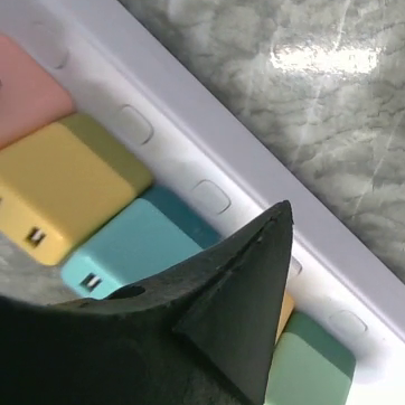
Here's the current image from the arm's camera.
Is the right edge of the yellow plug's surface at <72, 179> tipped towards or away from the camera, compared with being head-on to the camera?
Away from the camera
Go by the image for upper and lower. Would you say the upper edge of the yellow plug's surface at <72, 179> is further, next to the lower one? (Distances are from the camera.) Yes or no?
Yes
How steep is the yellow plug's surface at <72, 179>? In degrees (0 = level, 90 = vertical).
84 degrees
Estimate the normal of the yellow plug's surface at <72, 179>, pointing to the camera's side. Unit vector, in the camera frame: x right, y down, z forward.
x=0.42, y=-0.38, z=-0.83
